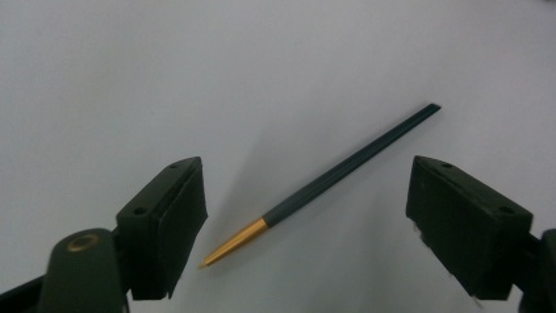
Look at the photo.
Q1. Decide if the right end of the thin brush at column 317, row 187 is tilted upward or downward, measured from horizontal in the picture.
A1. upward

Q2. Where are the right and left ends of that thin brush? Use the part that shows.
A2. column 438, row 105 and column 201, row 264

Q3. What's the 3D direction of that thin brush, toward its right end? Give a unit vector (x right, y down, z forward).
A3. (0.83, -0.55, 0.06)

